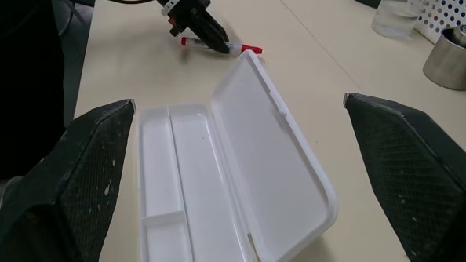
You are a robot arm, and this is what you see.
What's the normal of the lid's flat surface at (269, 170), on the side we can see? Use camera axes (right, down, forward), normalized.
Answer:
(-0.87, -0.09, -0.49)
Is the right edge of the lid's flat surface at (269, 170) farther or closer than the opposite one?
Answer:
closer
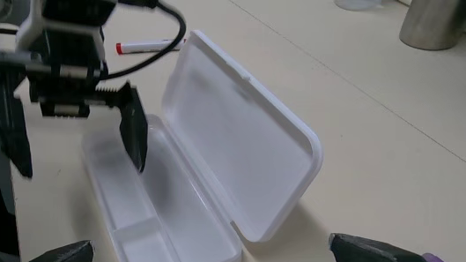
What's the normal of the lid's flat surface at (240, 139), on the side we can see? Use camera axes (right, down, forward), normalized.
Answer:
(-0.82, -0.02, -0.57)
